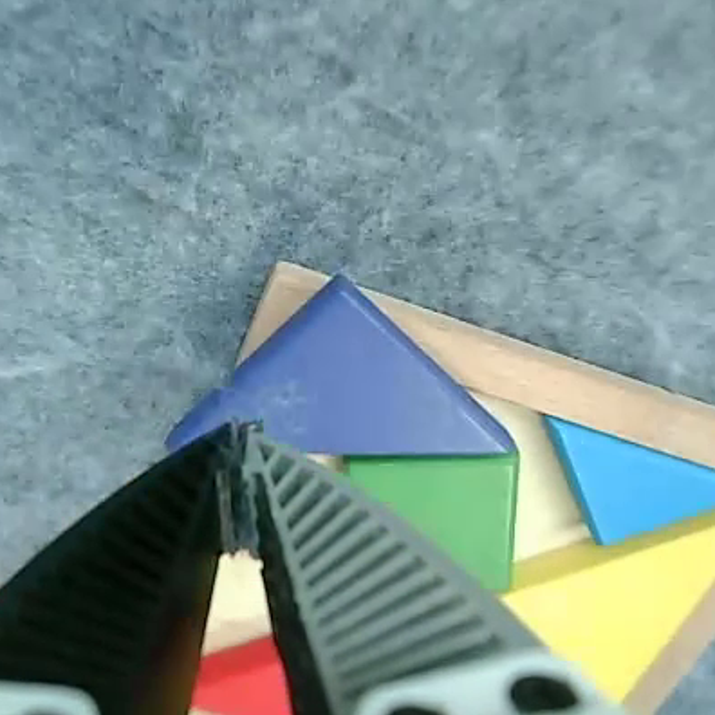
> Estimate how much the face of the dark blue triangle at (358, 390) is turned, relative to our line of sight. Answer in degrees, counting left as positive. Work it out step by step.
Normal (right, down, forward): x=0.07, y=0.42, z=-0.91
Result: -4
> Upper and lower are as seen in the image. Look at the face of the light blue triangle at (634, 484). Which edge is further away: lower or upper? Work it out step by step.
Normal (right, down, forward): x=0.08, y=0.42, z=-0.91
Result: Lower
